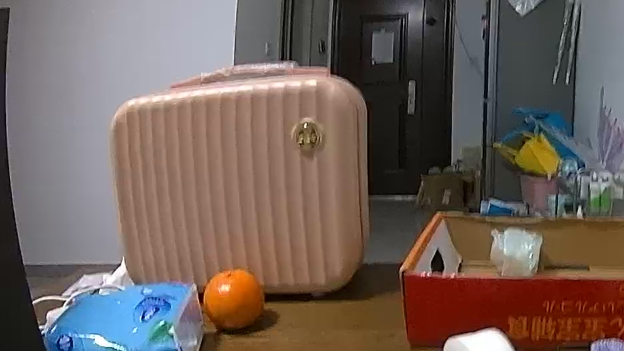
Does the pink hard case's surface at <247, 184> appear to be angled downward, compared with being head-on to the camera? yes
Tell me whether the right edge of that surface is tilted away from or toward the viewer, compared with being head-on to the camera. toward
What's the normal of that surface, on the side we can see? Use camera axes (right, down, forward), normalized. [-0.22, 0.14, -0.97]
